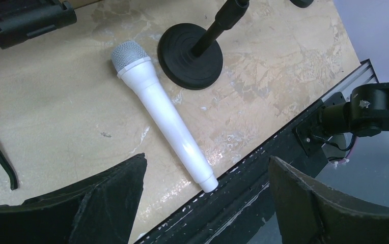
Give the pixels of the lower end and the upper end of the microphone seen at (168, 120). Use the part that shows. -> (211, 191) and (121, 43)
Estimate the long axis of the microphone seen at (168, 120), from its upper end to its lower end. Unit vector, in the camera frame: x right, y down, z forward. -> [0.49, 0.86, 0.15]
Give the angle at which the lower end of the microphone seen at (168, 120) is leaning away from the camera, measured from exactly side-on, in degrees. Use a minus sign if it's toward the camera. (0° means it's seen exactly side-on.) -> 6
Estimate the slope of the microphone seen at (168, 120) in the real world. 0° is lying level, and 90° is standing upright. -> 6°
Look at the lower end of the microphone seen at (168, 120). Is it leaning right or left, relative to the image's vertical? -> Right
